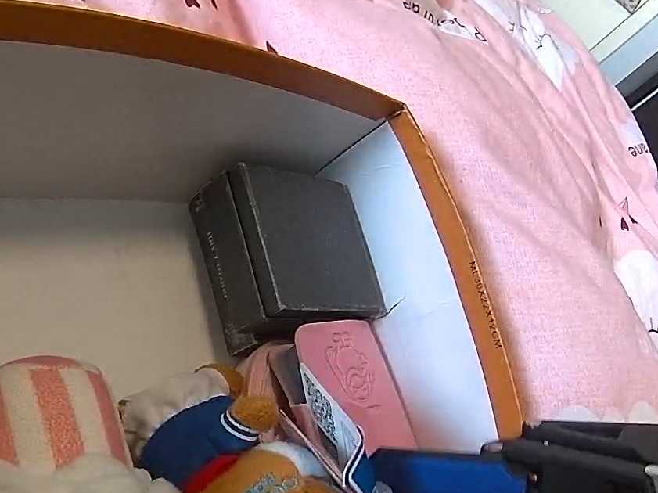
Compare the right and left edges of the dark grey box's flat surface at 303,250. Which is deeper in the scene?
the right edge
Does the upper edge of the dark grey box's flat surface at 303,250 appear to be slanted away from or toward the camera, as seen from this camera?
away from the camera
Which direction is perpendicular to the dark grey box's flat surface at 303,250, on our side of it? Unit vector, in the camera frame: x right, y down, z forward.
x=0.67, y=-0.43, z=-0.60
